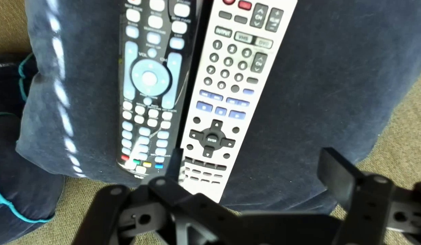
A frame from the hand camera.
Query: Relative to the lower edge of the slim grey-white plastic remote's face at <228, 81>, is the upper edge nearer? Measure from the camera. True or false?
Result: True.
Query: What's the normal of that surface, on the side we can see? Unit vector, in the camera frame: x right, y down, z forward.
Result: [0.00, 0.53, -0.85]
